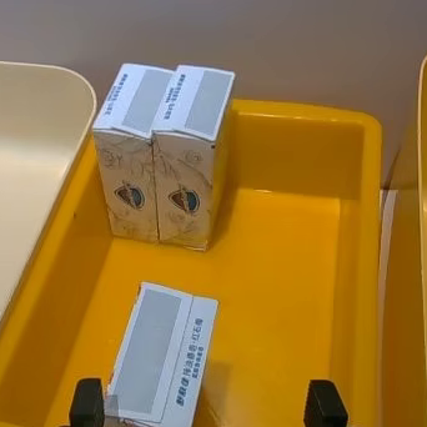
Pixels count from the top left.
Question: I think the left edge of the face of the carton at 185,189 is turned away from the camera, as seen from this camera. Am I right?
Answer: yes

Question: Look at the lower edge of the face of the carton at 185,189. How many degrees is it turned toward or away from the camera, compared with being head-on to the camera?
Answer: away by 46 degrees

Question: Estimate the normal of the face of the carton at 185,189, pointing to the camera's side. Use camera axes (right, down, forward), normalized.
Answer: x=-0.20, y=0.73, z=-0.65

